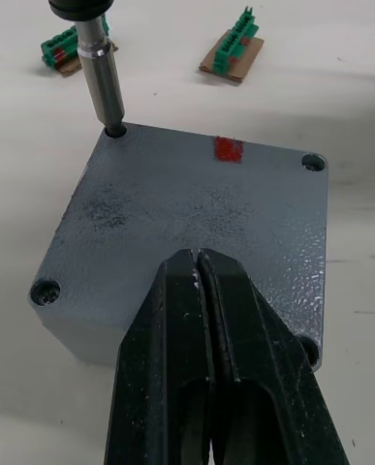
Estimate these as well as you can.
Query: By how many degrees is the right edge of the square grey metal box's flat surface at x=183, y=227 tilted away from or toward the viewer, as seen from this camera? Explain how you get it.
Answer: Normal (right, down, forward): (0.07, -0.52, -0.85)
Result: away from the viewer by 4 degrees
